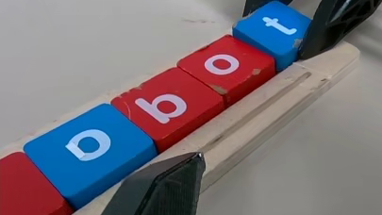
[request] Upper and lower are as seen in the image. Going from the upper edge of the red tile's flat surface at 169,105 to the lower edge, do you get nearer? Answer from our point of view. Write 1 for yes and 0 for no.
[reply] 1
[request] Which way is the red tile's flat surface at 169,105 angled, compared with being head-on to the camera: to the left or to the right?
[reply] left
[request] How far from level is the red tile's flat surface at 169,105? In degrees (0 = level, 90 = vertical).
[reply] 0°
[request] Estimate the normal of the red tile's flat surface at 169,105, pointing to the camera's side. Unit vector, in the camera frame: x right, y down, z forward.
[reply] x=-0.14, y=-0.73, z=-0.67
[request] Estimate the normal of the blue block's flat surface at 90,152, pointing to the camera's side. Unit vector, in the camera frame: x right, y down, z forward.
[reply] x=-0.13, y=-0.73, z=-0.67
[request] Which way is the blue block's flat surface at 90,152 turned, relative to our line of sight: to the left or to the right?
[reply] left
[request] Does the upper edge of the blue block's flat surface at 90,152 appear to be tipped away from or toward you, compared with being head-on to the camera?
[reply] away
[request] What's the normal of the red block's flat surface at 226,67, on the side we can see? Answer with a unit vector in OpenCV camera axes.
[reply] x=-0.13, y=-0.71, z=-0.69
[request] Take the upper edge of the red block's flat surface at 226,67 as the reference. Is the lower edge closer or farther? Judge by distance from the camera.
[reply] closer
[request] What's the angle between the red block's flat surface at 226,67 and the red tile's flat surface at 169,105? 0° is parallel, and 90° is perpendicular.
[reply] 2°
